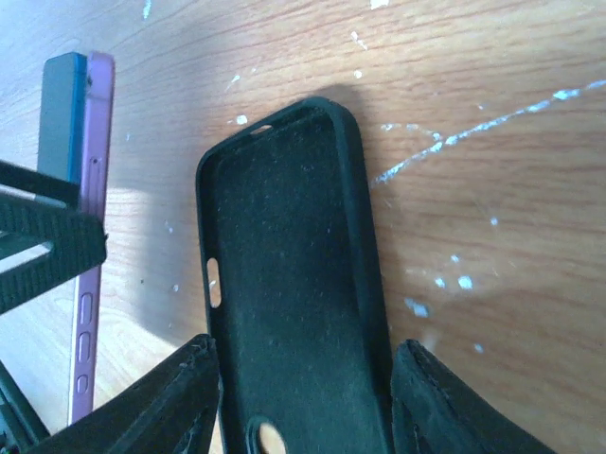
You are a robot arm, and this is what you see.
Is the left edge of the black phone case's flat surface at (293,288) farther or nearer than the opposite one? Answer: farther
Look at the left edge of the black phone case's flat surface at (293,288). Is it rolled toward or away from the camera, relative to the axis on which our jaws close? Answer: away
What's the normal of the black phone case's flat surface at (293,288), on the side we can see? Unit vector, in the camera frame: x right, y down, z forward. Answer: [-0.66, 0.02, -0.75]
